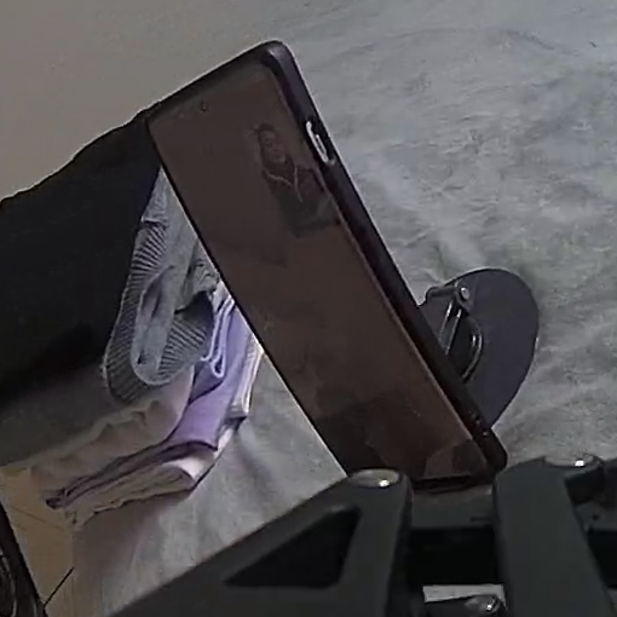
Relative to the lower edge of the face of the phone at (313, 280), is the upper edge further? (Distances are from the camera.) no
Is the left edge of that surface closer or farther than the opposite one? farther
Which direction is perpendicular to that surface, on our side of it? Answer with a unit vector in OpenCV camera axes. [-0.54, 0.54, -0.64]
